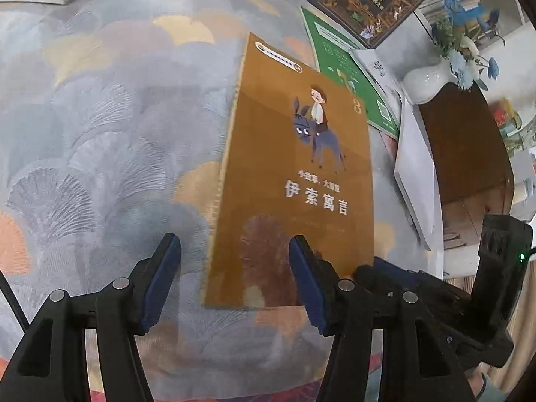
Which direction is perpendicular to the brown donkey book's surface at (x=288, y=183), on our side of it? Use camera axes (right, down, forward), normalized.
x=0.54, y=-0.19, z=-0.82
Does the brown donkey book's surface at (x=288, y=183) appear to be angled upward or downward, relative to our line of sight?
Upward
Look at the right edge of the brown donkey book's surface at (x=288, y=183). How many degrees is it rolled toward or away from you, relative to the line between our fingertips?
24° away from me
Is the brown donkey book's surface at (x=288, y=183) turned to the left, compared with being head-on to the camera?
No
